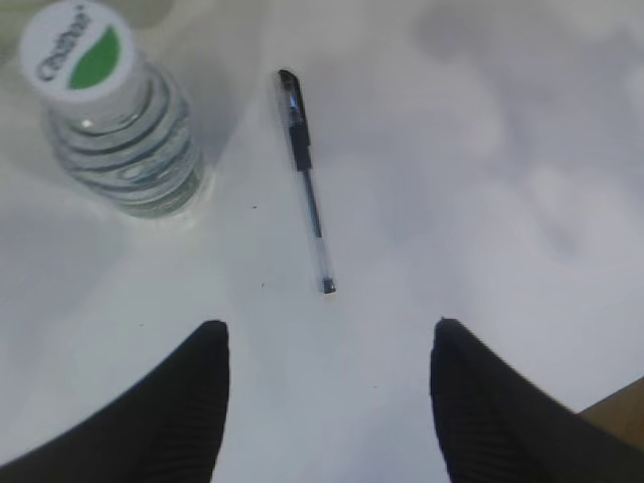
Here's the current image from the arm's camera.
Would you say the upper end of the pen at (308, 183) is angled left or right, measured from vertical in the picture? left
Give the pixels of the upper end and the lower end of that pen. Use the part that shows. (287, 68) and (329, 293)
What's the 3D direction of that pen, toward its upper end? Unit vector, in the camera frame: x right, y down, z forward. x=-0.18, y=-0.98, z=-0.02
